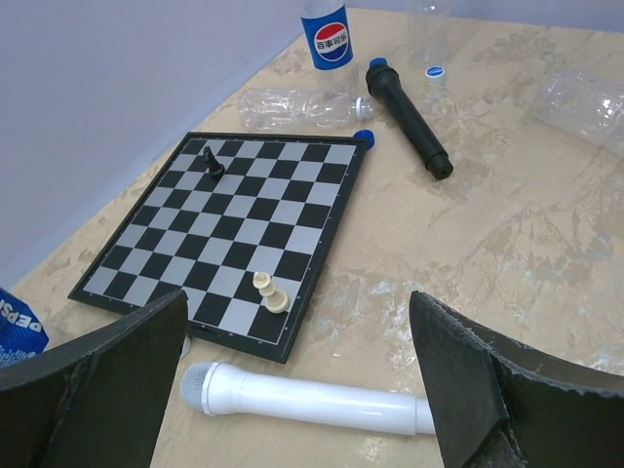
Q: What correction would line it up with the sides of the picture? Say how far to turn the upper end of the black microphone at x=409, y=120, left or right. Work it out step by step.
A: Ends: upper x=369, y=63; lower x=448, y=176
Result: Turn it right by 35°.
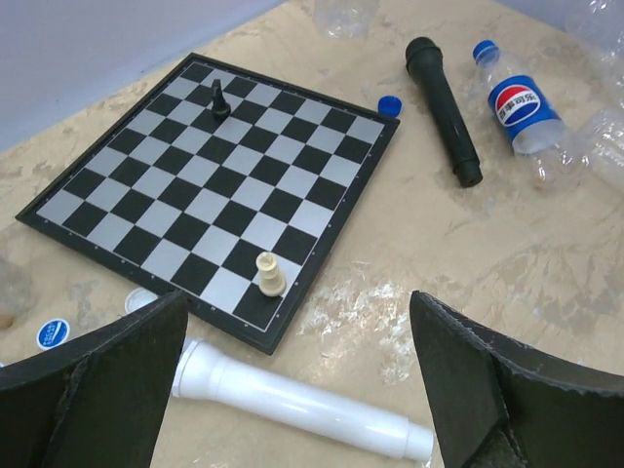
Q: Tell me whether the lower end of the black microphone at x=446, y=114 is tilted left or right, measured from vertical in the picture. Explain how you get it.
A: Ends: lower x=475, y=185; upper x=415, y=39
Result: Right.
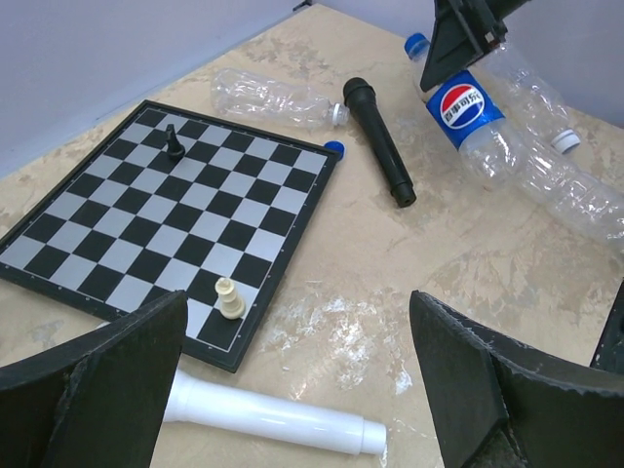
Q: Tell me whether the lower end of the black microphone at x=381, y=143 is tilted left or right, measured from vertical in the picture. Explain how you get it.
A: Ends: lower x=410, y=205; upper x=352, y=78
Result: Right.
